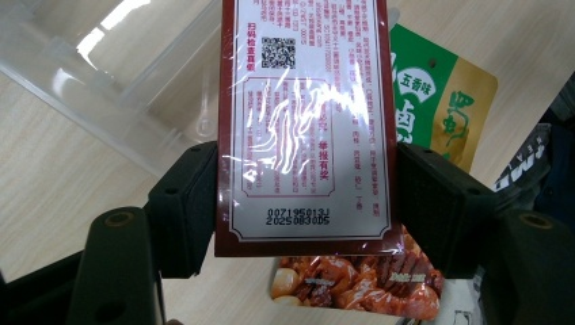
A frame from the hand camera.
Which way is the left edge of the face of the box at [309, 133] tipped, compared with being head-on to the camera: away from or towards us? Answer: Towards us.
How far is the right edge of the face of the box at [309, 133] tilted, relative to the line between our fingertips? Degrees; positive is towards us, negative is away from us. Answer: -6
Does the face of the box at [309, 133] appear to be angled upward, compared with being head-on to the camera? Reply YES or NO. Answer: YES
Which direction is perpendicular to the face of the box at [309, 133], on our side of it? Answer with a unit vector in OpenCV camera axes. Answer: [0.11, -0.16, -0.98]
